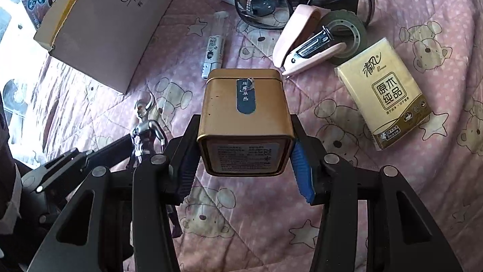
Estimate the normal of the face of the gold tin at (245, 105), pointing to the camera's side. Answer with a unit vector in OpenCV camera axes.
(-0.01, -0.53, -0.85)
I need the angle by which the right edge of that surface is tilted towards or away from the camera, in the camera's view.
0 degrees
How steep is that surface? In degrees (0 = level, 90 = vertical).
30 degrees
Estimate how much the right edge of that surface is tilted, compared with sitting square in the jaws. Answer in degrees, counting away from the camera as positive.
0
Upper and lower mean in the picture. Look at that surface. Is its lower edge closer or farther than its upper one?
Closer
